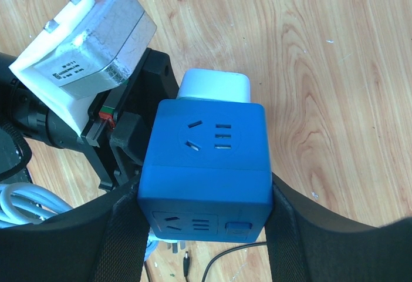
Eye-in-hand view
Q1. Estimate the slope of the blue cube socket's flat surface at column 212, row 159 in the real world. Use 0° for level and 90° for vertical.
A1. 41°.

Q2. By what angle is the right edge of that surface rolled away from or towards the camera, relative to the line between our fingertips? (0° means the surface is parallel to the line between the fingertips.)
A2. 4° away.

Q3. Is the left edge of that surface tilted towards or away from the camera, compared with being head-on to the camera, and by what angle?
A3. 3° towards.

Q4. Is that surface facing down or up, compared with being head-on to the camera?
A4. Up.

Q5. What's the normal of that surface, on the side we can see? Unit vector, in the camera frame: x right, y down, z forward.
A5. (0.02, -0.51, -0.86)

